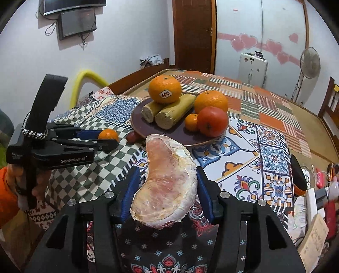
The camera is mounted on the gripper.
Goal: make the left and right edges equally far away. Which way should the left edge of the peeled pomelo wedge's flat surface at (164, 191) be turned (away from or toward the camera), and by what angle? turn it 7° toward the camera
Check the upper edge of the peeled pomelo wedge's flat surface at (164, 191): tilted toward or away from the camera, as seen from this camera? away from the camera
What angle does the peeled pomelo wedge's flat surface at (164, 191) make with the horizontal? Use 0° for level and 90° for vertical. 4°
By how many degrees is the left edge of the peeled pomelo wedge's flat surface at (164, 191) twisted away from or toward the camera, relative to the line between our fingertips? 6° away from the camera
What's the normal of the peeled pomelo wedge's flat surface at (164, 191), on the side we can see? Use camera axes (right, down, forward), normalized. [-0.08, -0.76, -0.64]
